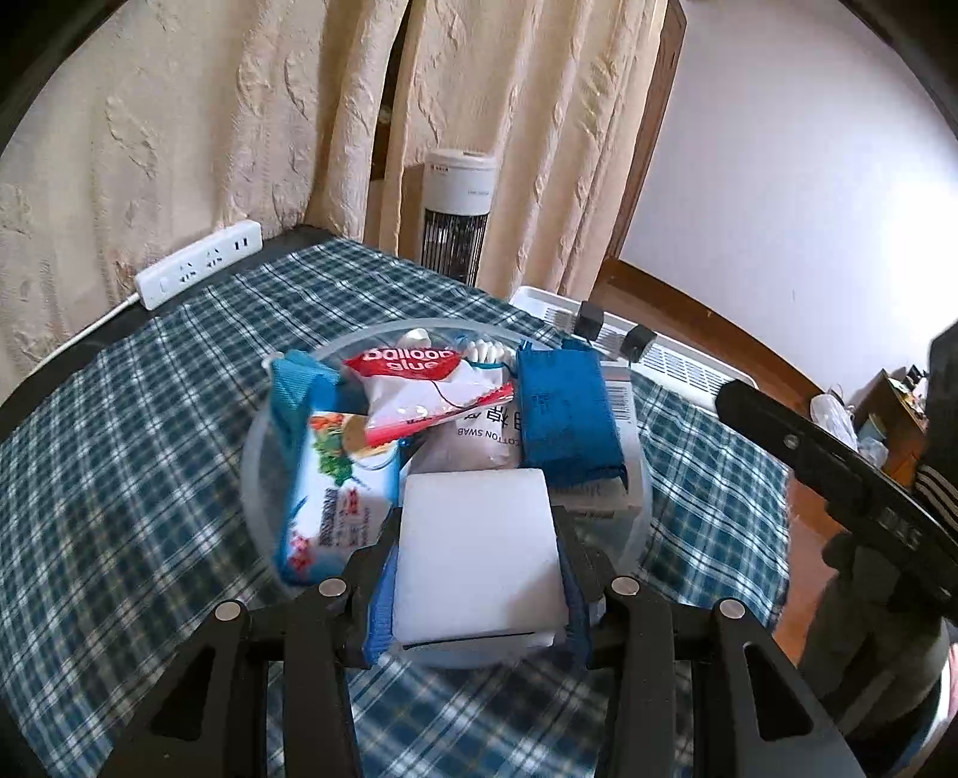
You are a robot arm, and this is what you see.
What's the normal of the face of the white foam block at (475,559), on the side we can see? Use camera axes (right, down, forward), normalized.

x=-0.01, y=-0.76, z=-0.65

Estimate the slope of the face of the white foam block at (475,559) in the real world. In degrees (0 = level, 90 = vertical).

9 degrees

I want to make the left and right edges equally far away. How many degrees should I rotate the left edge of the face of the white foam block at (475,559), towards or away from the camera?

turn it towards the camera by 1 degree

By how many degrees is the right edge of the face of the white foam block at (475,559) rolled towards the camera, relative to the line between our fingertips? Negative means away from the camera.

1

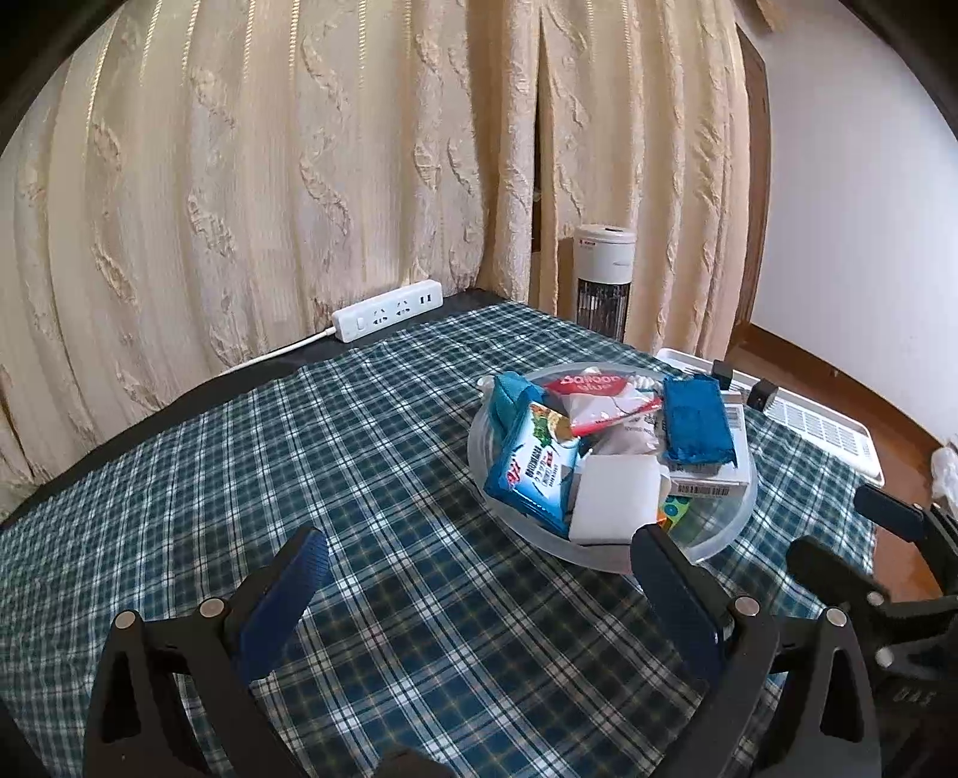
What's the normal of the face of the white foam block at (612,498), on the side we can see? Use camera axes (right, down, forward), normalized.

x=-0.38, y=-0.61, z=-0.70

